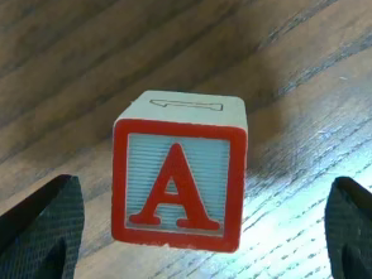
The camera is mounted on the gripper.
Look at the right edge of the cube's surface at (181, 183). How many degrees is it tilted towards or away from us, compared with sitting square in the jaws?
5° towards

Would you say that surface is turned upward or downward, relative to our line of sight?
Down

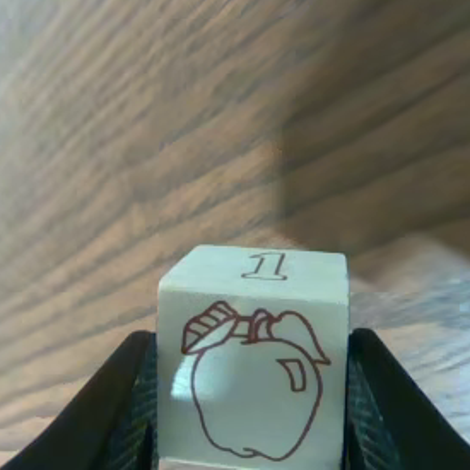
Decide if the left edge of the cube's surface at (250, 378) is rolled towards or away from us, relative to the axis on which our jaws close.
Away

